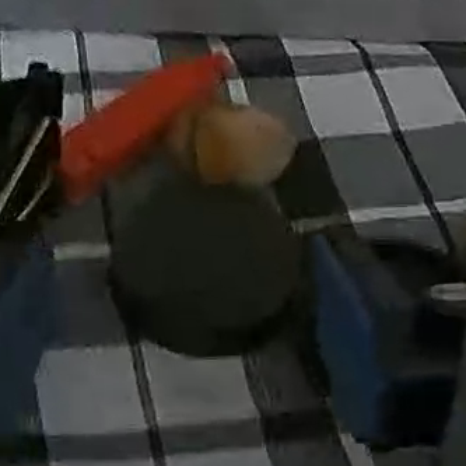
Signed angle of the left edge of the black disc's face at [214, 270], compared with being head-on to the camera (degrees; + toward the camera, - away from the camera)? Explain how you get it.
Normal (right, down, forward): [0.07, -0.40, -0.91]
Result: 4

